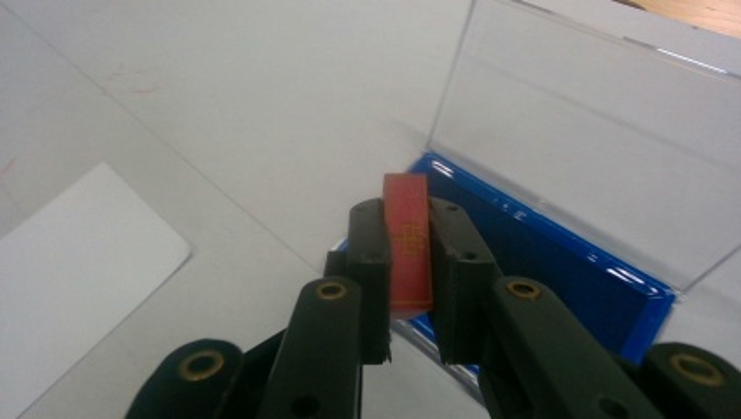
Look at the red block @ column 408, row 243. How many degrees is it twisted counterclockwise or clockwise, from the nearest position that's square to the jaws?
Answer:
2 degrees CCW
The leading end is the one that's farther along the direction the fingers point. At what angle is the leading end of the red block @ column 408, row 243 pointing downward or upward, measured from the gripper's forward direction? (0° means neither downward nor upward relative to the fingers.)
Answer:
46 degrees up
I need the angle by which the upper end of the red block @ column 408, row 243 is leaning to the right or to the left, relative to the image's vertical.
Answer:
4 degrees left
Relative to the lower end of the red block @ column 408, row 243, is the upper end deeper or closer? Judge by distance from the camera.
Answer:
deeper
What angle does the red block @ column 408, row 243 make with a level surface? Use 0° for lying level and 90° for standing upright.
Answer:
4 degrees
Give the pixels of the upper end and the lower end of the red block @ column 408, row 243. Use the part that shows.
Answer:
column 403, row 173 and column 414, row 316
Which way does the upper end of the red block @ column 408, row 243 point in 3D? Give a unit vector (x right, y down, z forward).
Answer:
x=-0.03, y=-0.90, z=0.44
